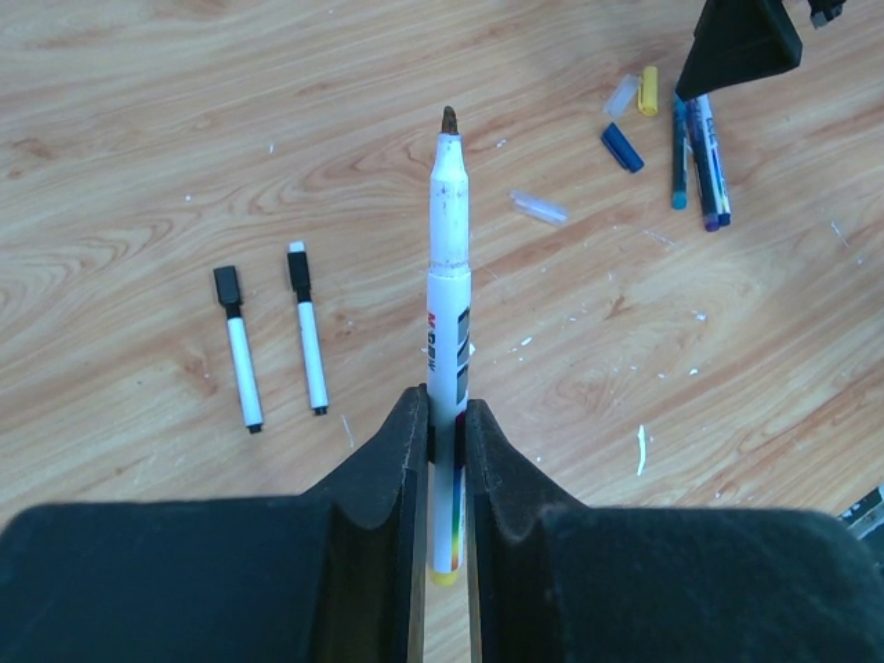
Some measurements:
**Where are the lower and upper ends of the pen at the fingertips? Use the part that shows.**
448,584 and 448,107

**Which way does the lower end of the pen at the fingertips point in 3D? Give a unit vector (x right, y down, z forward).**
[0.00, 0.92, 0.40]

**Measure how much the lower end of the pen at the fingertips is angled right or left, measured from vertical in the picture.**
0°

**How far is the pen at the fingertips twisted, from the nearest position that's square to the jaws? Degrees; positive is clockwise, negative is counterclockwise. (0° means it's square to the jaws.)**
-1

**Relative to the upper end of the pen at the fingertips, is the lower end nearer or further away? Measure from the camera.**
Further away

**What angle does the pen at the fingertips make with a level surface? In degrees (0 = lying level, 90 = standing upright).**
37°

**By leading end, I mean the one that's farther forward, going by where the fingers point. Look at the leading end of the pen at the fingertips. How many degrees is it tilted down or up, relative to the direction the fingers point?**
64° up

